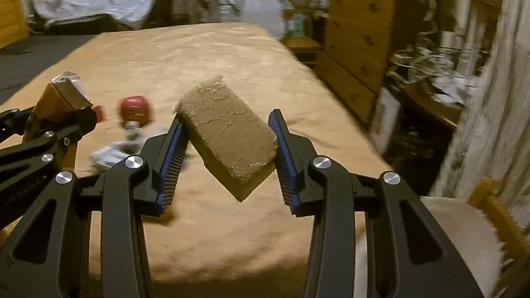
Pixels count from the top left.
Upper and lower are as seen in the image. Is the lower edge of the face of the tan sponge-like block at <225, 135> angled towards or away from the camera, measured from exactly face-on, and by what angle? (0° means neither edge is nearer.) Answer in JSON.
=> {"direction": "towards", "degrees": 28}
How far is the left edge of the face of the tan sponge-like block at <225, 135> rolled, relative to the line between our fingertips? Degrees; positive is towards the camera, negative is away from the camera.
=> 0
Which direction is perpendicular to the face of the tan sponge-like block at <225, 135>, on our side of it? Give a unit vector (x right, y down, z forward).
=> [0.12, -0.43, -0.90]
